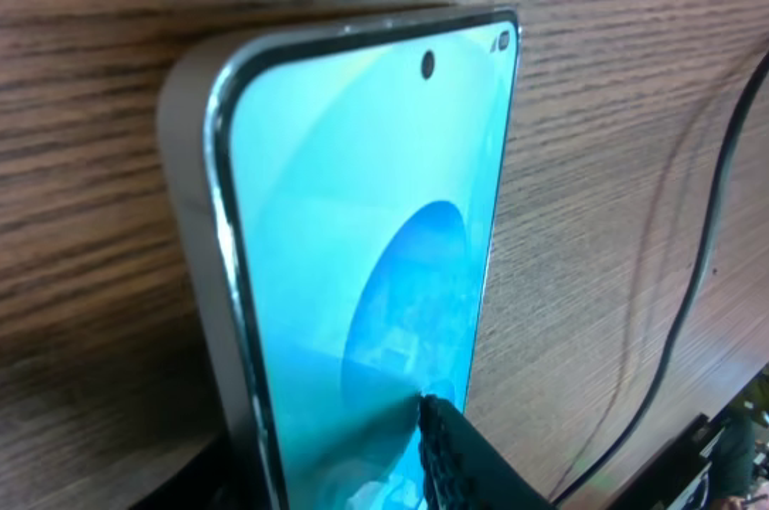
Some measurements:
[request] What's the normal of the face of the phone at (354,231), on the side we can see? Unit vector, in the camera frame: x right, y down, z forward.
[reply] [0.70, 0.33, -0.63]
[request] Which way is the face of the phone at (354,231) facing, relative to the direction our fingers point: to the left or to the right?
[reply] Right.
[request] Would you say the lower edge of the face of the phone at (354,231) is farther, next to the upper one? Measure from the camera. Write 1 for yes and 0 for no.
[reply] 1
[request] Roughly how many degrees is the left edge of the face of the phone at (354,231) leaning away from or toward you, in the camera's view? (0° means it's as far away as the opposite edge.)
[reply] 44° toward.
